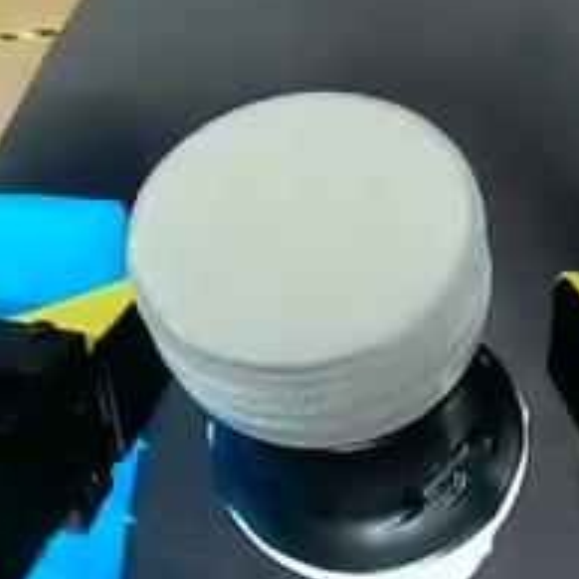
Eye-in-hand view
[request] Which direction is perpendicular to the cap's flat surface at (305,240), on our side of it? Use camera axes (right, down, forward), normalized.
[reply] x=-0.20, y=-0.39, z=-0.90
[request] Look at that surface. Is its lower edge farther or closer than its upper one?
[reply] Closer.
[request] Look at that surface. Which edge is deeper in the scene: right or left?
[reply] The left edge.
